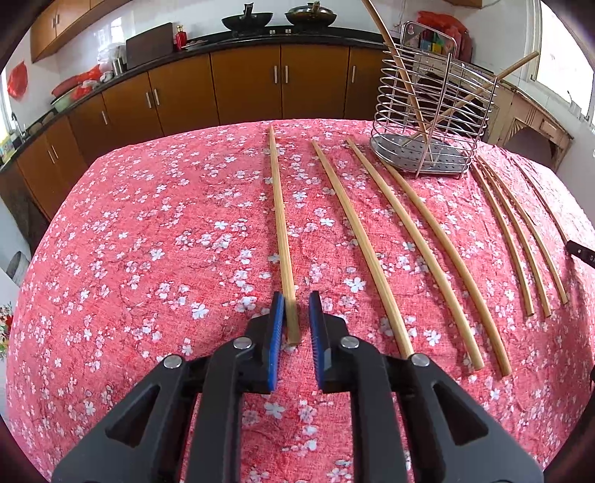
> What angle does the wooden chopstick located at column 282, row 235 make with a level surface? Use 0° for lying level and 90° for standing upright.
1 degree
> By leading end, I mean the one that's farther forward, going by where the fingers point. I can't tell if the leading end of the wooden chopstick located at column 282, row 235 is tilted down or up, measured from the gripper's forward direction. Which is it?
up
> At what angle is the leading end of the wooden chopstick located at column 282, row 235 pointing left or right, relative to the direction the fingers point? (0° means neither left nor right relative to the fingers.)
9 degrees left
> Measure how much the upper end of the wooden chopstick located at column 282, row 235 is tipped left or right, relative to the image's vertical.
6 degrees left
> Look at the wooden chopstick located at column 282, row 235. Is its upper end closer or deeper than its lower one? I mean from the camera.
deeper
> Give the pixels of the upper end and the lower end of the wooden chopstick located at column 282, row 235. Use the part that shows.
column 271, row 125 and column 295, row 345
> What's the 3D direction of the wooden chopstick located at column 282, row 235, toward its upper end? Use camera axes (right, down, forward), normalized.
(-0.13, -0.77, 0.63)
